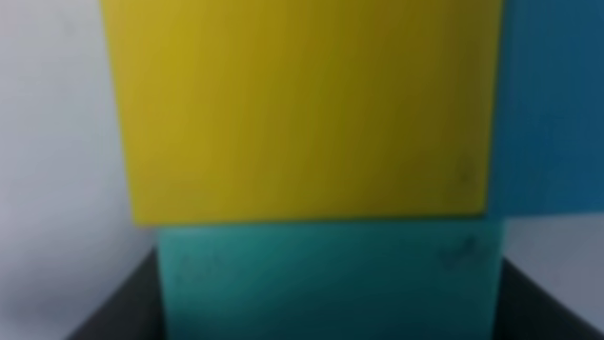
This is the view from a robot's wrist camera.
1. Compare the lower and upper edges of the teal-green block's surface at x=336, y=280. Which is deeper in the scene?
Lower.
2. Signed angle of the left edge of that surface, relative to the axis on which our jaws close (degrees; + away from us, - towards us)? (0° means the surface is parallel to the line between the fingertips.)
-1
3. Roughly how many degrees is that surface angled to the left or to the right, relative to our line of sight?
Right by 6°.
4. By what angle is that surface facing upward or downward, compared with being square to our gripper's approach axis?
Up by 3°.
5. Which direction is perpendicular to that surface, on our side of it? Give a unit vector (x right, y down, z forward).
[0.04, 0.45, -0.89]
